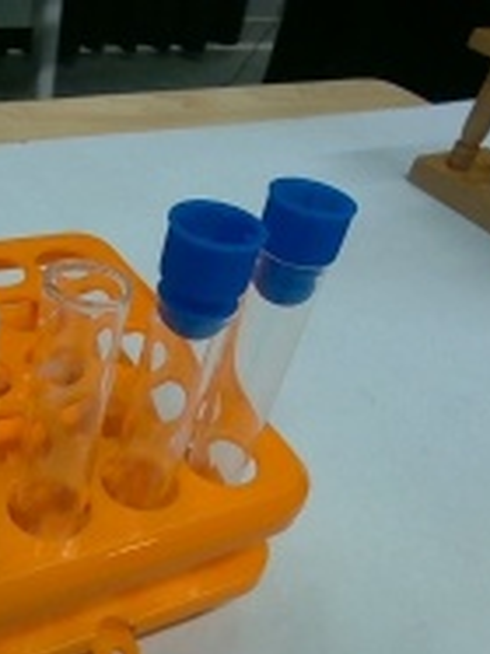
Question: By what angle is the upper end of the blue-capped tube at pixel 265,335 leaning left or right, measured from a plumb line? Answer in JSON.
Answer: {"direction": "right", "degrees": 1}

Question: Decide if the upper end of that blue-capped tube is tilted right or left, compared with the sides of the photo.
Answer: Right

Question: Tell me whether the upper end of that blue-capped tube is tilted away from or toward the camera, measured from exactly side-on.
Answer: Toward

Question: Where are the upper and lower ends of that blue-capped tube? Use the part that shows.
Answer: 326,184 and 209,477

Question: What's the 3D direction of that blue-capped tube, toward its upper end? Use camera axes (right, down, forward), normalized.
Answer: (0.28, -0.77, -0.58)

